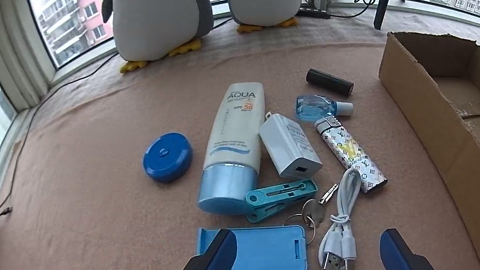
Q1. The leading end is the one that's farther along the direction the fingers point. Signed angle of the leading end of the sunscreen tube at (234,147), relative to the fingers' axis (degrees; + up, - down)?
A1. 40

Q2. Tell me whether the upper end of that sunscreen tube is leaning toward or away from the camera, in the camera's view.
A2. Away

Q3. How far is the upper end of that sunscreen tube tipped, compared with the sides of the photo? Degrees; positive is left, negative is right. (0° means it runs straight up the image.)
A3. -10

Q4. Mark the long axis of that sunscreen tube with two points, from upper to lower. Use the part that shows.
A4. (248,80) and (223,215)

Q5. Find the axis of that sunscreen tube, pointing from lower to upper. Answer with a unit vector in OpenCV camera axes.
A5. x=0.13, y=-0.74, z=0.66

